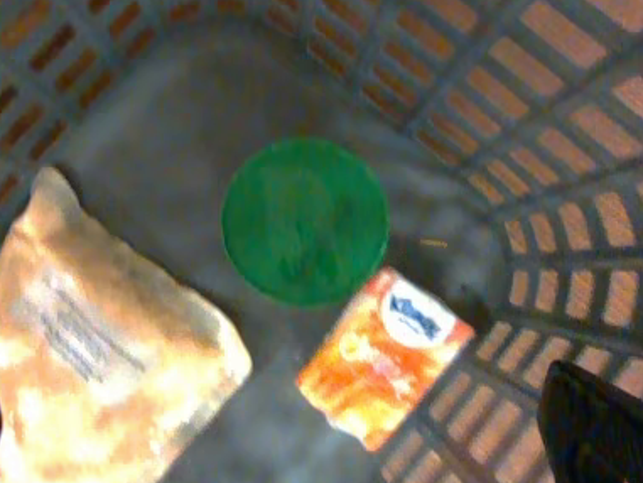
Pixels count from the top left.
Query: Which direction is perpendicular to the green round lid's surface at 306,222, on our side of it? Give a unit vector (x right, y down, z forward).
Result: x=0.03, y=-0.03, z=-1.00
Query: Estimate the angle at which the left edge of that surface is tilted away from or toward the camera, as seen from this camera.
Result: 0 deg
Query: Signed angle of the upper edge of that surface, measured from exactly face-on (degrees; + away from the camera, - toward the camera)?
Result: 4
